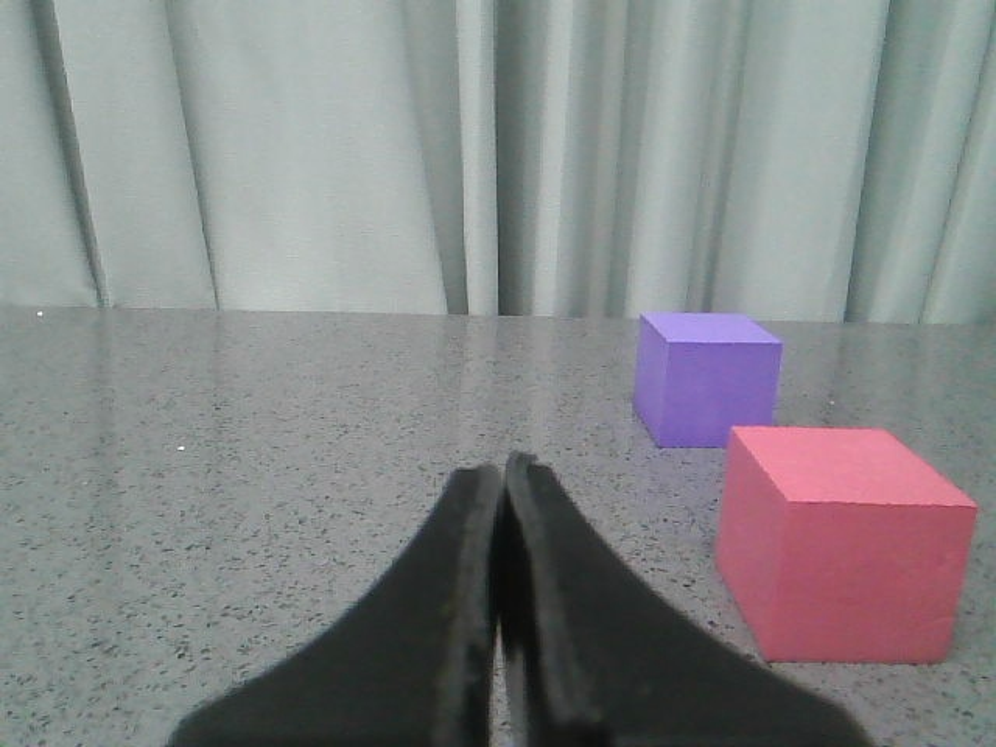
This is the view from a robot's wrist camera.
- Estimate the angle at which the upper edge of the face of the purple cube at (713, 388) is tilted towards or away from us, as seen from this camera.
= 21° towards.
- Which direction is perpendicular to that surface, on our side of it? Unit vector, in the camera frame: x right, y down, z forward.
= x=0.05, y=0.33, z=-0.94
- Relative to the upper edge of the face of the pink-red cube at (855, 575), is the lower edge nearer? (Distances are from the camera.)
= Nope.
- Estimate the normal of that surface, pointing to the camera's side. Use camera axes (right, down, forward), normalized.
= x=-0.04, y=0.33, z=-0.94
